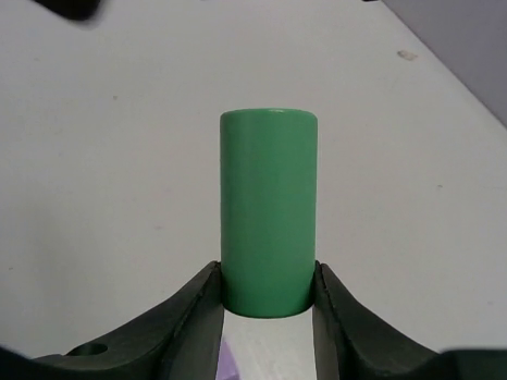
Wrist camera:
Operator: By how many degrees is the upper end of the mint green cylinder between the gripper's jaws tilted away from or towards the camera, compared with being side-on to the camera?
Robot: towards by 7°
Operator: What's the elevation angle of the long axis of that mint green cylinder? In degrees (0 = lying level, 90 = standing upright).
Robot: 43°
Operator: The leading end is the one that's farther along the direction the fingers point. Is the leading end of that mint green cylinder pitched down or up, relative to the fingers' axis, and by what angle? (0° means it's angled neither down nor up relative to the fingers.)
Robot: up by 48°
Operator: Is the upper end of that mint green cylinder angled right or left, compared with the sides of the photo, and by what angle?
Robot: right by 3°
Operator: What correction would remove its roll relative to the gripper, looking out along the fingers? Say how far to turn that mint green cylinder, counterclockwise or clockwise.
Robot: turn it counterclockwise by 4°
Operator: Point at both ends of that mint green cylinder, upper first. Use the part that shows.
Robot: (275, 109) and (265, 317)
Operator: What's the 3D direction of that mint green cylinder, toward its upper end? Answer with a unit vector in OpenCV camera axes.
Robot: [0.05, -1.00, -0.07]
